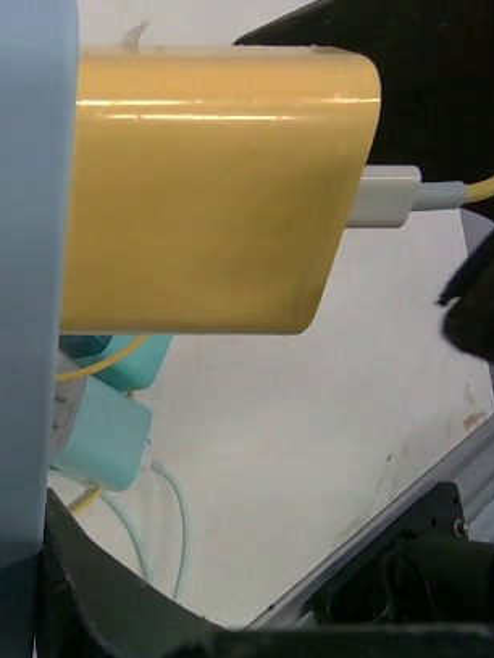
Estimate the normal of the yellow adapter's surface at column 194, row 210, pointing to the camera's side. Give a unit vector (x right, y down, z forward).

[0.31, 0.44, -0.84]

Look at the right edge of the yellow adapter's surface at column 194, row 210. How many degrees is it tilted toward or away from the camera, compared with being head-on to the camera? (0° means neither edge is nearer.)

away from the camera by 15 degrees

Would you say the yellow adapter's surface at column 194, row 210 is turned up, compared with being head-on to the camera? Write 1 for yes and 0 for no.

0

